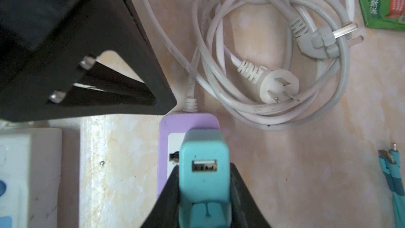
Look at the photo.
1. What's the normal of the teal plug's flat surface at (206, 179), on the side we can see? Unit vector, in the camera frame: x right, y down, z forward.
(0.01, 0.01, -1.00)
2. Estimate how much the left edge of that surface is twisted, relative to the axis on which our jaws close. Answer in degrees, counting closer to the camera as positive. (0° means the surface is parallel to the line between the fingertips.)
1
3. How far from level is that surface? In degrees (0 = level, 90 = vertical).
5 degrees
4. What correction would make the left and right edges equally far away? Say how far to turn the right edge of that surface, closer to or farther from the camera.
Turn it closer to the camera by 2 degrees
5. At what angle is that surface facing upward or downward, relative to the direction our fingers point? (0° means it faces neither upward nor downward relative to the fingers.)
Upward by 36 degrees
